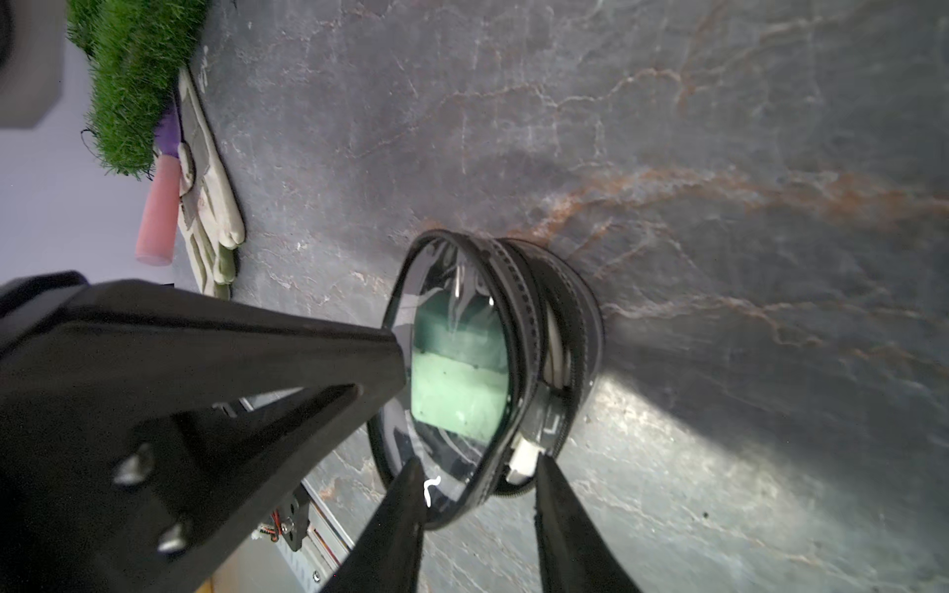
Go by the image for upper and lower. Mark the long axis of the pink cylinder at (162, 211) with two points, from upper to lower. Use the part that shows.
(171, 156) and (153, 265)
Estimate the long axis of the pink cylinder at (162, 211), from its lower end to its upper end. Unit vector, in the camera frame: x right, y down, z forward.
[-0.15, -0.94, 0.30]
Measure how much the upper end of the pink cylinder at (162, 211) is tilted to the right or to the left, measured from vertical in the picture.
9 degrees right.
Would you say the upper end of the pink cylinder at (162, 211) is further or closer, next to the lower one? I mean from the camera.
Further.
